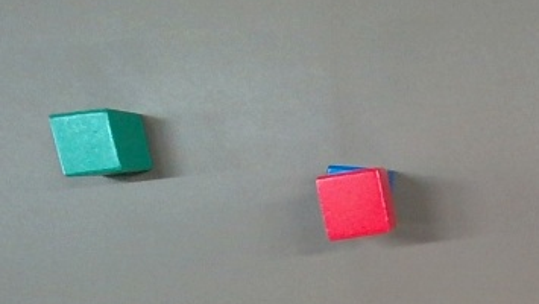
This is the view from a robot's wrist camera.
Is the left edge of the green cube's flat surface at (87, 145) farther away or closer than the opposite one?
Farther away.
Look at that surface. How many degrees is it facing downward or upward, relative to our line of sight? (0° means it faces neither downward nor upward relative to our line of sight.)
Up by 1 deg.
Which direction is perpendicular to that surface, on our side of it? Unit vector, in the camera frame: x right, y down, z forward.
(-0.34, -0.04, -0.94)
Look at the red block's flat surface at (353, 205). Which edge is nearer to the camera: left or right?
Right.
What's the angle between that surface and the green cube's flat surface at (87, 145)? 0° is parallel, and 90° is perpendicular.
4 deg.
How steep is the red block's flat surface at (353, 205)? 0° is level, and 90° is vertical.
4 deg.
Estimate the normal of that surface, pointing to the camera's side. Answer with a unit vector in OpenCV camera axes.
(-0.33, 0.03, -0.94)
